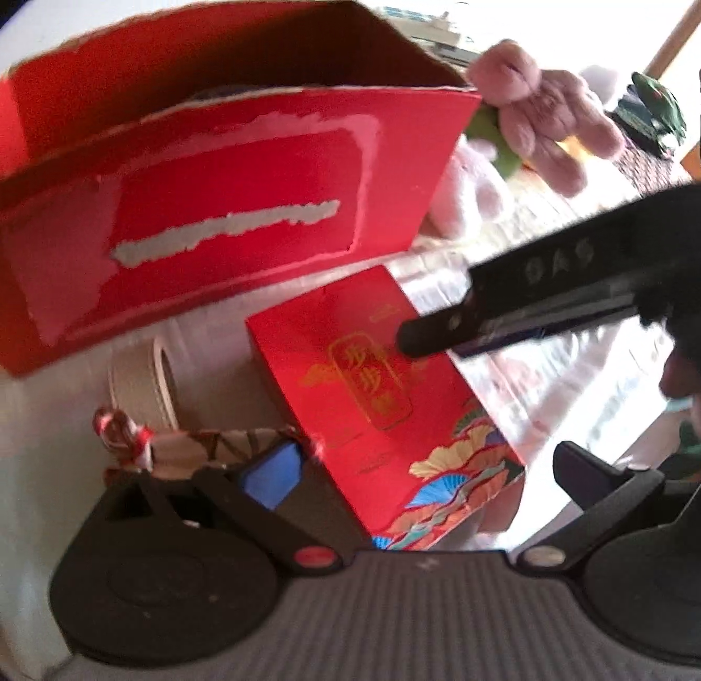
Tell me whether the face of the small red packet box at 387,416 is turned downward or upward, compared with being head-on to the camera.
Up.

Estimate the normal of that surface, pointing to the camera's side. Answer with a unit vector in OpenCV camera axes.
x=0.06, y=-0.43, z=-0.90

